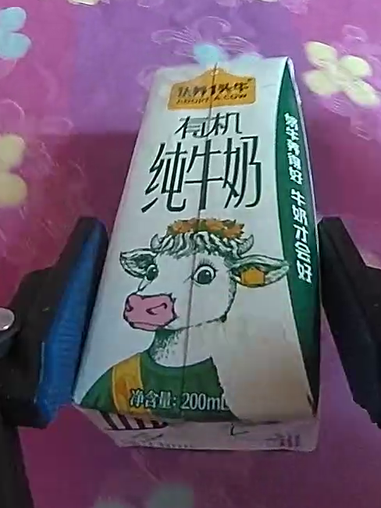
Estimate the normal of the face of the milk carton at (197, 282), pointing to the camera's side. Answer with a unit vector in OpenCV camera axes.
(-0.21, -0.58, -0.79)
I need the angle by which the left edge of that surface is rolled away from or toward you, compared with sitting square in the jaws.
Away by 12°.
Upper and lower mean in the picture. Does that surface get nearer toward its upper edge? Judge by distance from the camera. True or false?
False.
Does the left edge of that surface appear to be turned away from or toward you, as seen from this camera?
Away.
